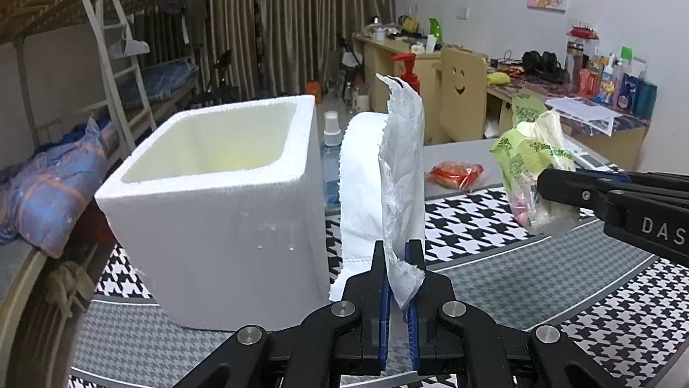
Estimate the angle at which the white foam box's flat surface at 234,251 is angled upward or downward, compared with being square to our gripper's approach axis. down by 15 degrees
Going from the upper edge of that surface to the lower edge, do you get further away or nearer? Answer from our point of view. further away
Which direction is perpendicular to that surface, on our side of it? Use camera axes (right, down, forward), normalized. [0.06, 0.55, -0.83]
